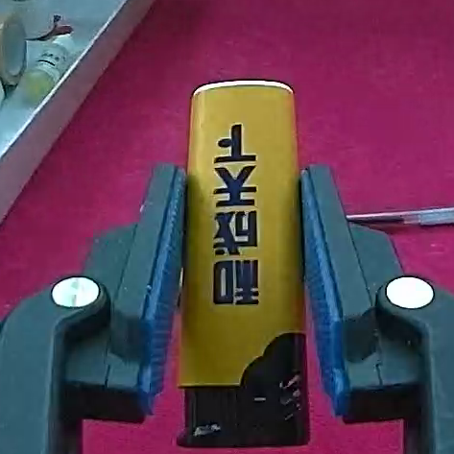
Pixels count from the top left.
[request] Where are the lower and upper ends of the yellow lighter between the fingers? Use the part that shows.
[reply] (244, 447) and (240, 81)
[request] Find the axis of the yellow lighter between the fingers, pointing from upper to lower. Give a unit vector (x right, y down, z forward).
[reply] [0.00, 0.95, -0.30]
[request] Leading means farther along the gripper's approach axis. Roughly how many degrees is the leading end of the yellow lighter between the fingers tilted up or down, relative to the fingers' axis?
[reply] up by 38°
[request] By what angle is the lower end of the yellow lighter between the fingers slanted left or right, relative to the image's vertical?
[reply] right by 1°
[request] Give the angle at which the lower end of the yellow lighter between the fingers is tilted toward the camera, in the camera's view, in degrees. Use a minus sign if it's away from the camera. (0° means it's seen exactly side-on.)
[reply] 15
